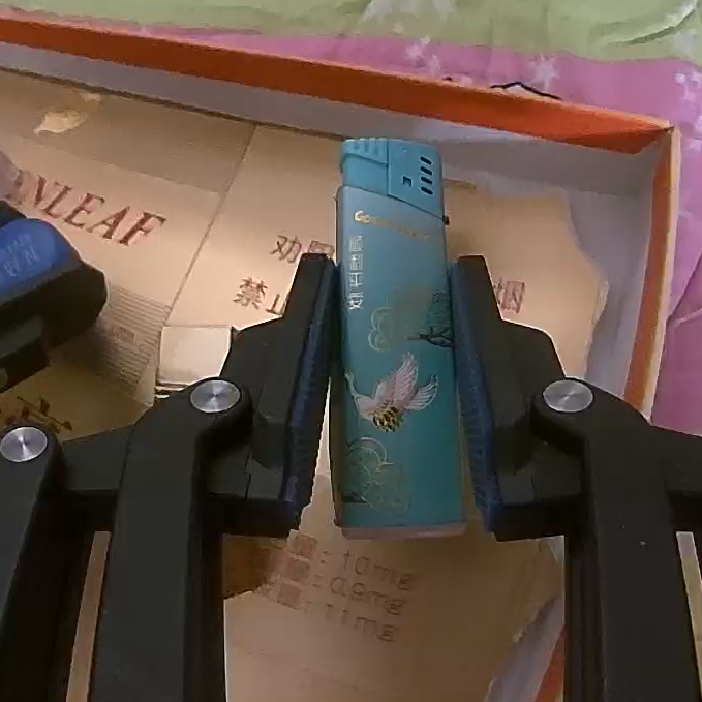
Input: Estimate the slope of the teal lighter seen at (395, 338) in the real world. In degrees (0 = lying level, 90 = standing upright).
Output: 0 degrees.
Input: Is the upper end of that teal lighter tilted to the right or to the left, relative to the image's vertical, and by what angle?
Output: 3 degrees left.
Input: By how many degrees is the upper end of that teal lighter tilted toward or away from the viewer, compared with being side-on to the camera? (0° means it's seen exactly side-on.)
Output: 17 degrees away.
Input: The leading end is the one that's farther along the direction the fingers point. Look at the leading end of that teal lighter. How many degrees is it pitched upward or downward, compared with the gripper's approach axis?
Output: 39 degrees up.
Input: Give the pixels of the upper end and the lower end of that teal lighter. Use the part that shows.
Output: (387, 137) and (404, 536)
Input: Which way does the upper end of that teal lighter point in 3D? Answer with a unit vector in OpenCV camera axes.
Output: (-0.01, -0.97, 0.25)
